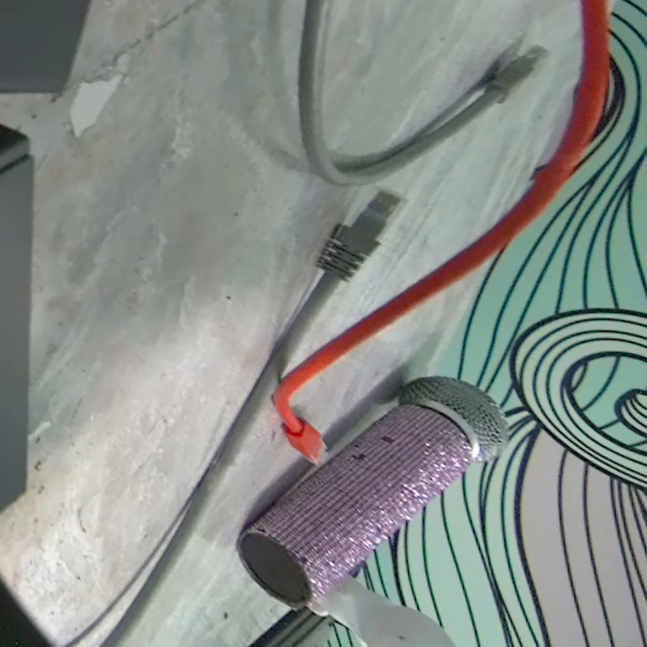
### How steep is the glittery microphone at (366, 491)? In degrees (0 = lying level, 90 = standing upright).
3 degrees.

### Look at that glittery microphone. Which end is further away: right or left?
The right end.

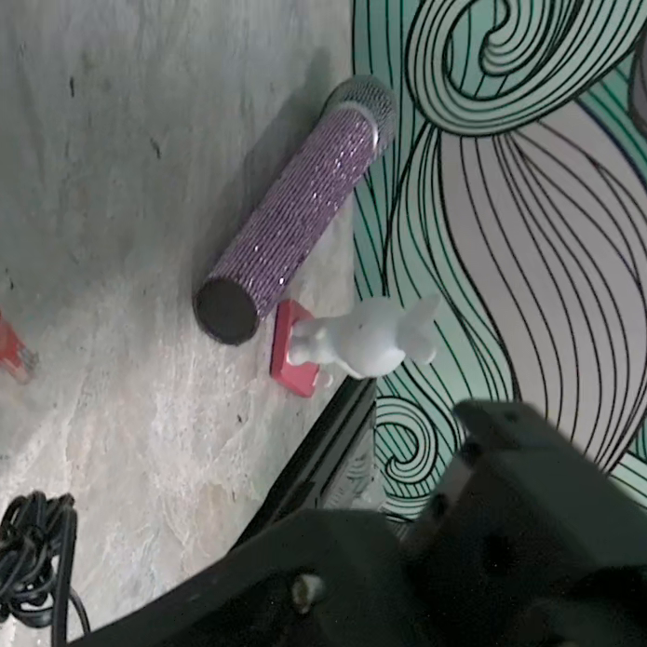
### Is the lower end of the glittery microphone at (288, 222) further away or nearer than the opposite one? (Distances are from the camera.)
Nearer.

